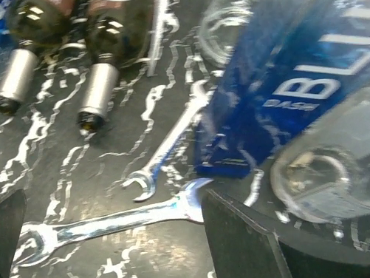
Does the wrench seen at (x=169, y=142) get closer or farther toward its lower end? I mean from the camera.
Closer
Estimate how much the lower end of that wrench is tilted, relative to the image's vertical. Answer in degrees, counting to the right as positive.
-35
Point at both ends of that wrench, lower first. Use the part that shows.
(x=130, y=198) and (x=209, y=83)
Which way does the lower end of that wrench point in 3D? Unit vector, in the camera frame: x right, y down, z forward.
(-0.49, 0.75, -0.45)
